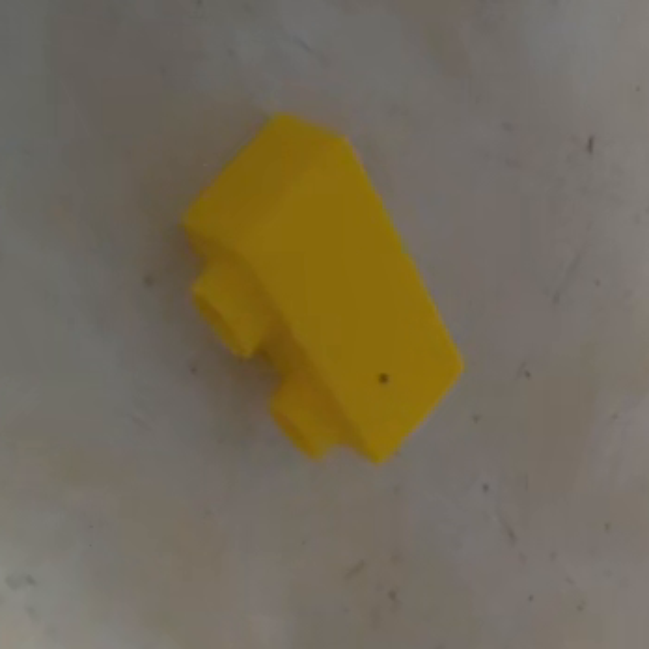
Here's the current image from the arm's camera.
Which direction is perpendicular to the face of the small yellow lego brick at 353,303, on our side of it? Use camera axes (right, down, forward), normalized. [0.50, 0.17, -0.85]
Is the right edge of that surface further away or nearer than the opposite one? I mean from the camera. Further away
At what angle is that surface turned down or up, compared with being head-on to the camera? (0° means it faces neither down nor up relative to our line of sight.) 11 degrees down
